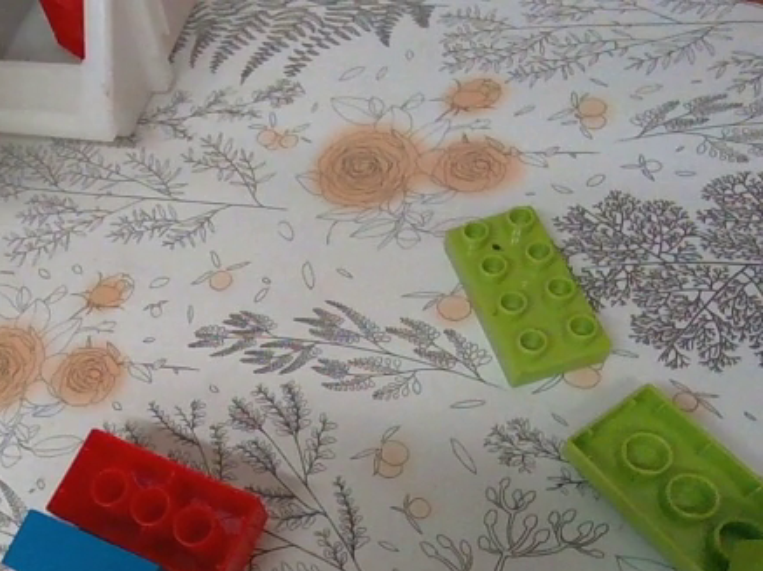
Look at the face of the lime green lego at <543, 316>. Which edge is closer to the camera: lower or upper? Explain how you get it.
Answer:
Normal (right, down, forward): (-0.05, -0.57, -0.82)
Result: the lower edge
